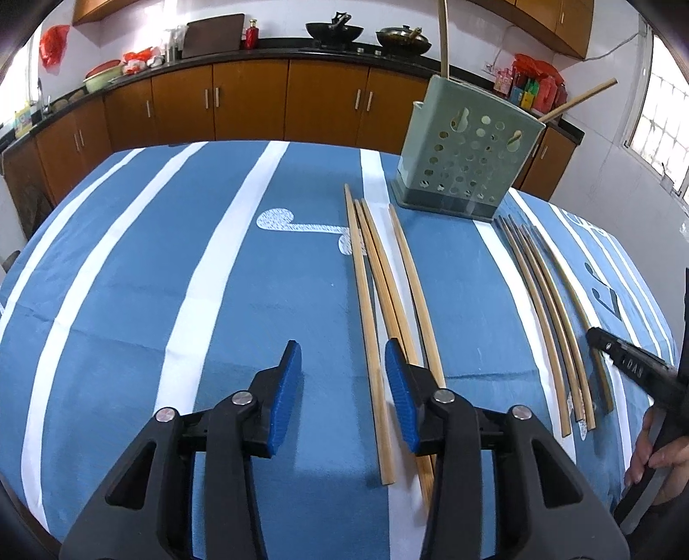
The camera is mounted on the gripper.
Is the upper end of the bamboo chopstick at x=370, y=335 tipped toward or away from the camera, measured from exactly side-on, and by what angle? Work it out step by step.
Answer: Ends: upper x=346, y=184; lower x=389, y=484
Axis, lower to upper (right, down, forward): (-0.08, -0.76, 0.64)
Result: away from the camera by 40°
